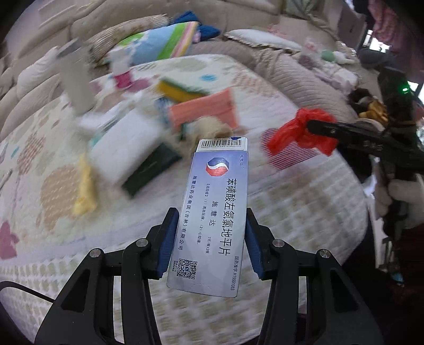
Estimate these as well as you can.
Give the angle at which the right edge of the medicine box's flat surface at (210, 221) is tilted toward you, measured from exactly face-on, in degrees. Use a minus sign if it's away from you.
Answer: 8
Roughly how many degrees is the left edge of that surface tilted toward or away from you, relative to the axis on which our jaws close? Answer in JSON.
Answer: {"direction": "away", "degrees": 9}
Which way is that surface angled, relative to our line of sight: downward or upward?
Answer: up
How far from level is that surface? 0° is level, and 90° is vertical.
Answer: 13°
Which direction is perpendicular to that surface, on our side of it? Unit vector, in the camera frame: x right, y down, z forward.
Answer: x=-0.12, y=-0.51, z=-0.85
